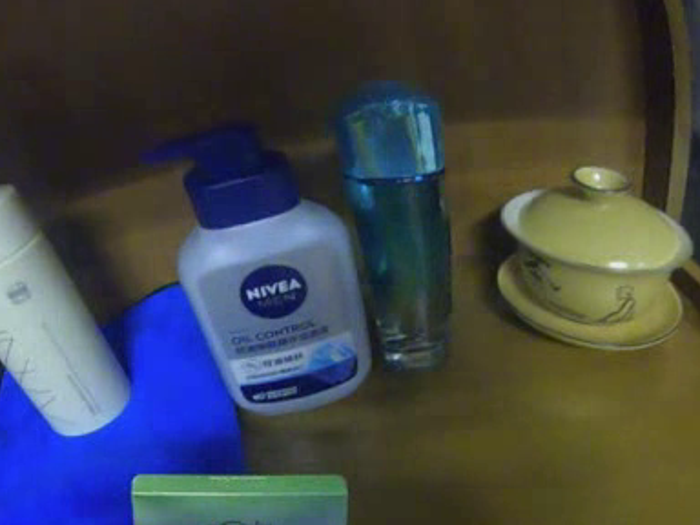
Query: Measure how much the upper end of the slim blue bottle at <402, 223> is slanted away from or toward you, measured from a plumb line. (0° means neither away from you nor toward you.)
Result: 1 degree away
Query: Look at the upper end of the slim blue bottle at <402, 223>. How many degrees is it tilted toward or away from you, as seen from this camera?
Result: 31 degrees toward
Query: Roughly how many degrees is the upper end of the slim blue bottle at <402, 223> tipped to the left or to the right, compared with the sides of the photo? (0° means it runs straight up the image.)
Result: 7 degrees left
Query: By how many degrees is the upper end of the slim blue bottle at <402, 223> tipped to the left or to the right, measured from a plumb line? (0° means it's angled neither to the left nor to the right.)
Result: 2 degrees right
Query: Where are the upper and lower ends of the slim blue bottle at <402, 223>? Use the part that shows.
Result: <379, 82> and <414, 369>
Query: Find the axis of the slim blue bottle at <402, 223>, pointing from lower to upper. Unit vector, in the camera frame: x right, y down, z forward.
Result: x=-0.12, y=-0.83, z=-0.54
